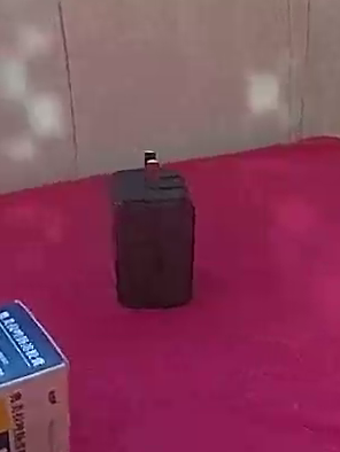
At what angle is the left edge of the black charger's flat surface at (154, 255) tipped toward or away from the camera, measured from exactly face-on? 8° toward.
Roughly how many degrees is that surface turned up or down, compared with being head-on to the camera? 30° down.
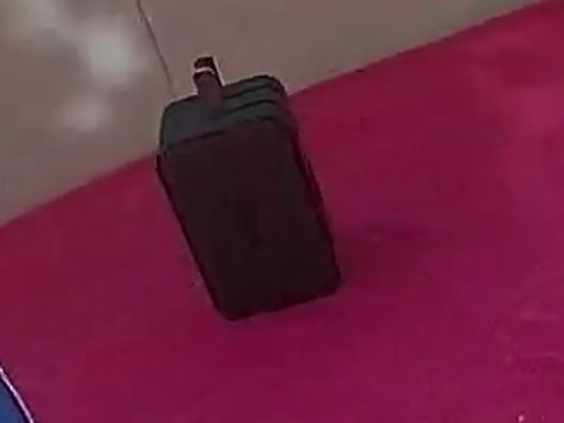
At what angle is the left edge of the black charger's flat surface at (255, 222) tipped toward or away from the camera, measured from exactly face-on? 2° toward.
